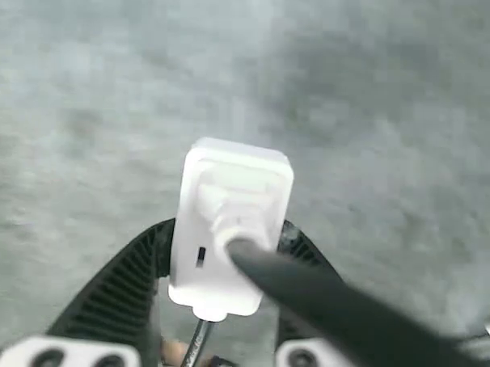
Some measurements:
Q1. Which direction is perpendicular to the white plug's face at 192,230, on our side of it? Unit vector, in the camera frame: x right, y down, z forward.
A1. x=-0.01, y=0.26, z=-0.97

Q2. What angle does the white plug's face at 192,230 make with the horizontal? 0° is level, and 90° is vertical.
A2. 12 degrees

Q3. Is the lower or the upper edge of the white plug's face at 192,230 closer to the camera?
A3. Upper

